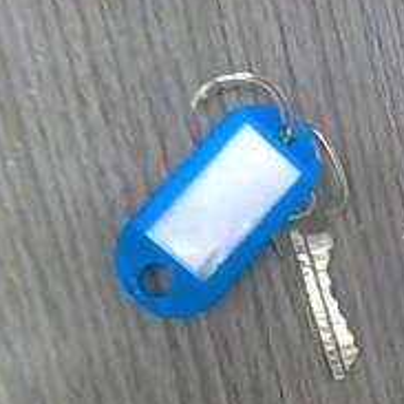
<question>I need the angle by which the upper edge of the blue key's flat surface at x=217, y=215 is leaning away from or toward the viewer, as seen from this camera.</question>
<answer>8° away</answer>
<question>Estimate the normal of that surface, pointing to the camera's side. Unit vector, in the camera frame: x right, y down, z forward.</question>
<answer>[0.01, -0.15, -0.99]</answer>
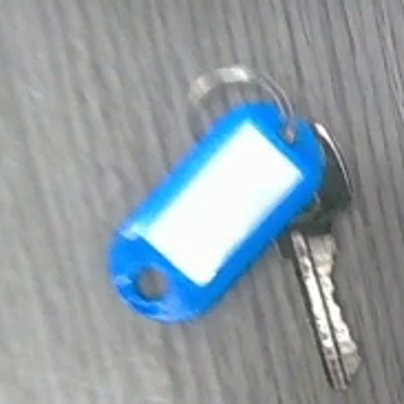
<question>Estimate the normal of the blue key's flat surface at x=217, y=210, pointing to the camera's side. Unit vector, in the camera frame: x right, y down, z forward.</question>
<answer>[-0.10, -0.14, -0.98]</answer>
